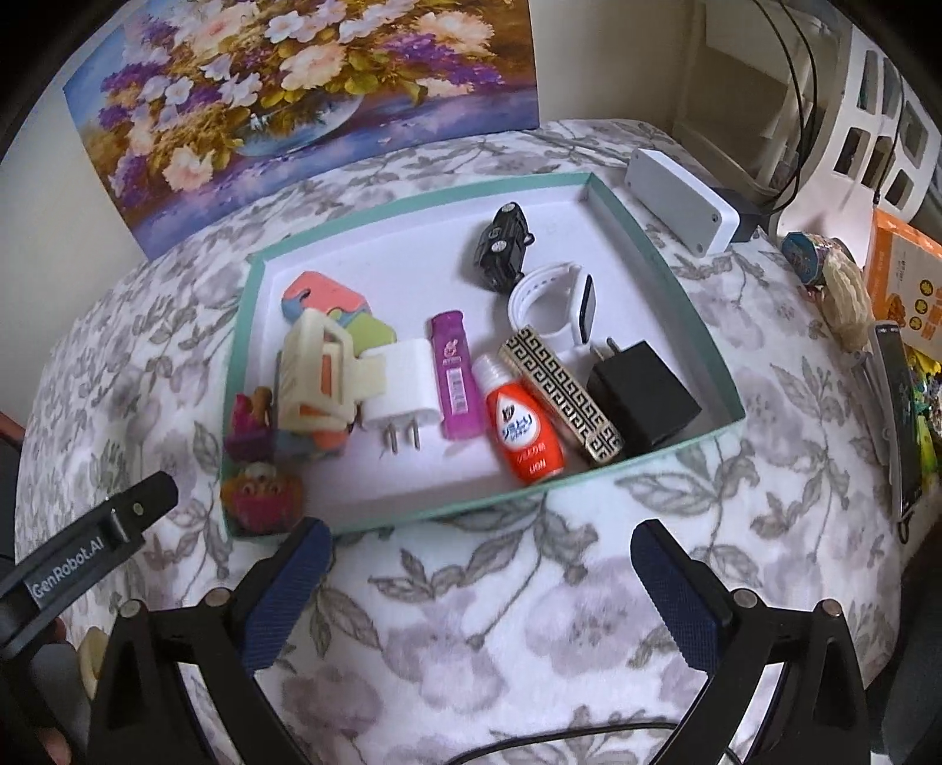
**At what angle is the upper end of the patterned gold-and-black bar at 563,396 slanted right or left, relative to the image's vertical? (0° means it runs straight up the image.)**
Left by 40 deg.

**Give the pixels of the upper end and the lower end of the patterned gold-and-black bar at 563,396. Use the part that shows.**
511,335 and 613,459

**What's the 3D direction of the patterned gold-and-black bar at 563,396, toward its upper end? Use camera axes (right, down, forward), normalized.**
(-0.62, -0.76, 0.20)

